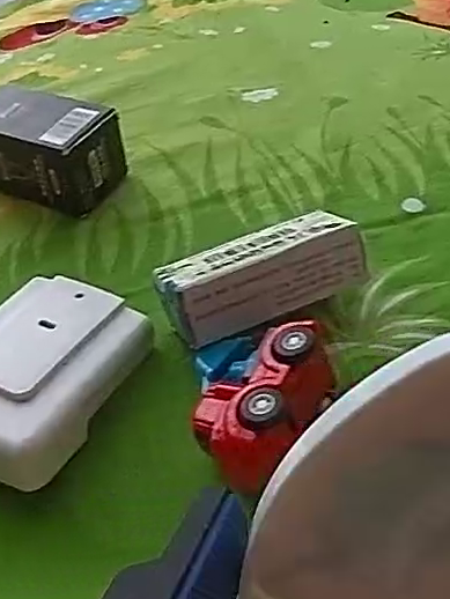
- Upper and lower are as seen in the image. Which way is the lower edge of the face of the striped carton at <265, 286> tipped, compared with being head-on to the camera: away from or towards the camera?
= Away from the camera.
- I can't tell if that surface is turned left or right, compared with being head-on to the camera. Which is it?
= Right.
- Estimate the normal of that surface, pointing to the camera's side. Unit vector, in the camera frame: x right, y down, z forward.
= [0.33, 0.26, -0.91]
